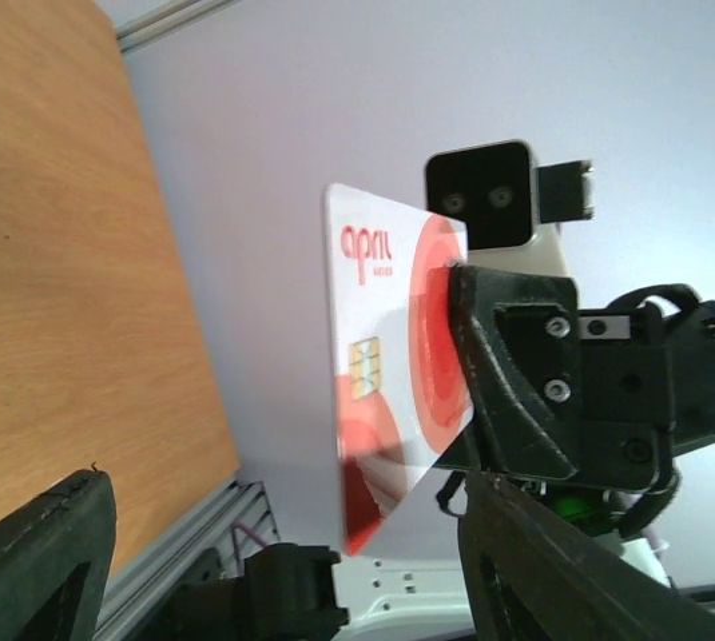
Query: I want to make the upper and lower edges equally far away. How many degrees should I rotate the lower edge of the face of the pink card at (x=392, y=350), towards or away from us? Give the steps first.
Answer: Normal (right, down, forward): [0.91, -0.04, -0.41]
Result: Turn it away from us by 3 deg
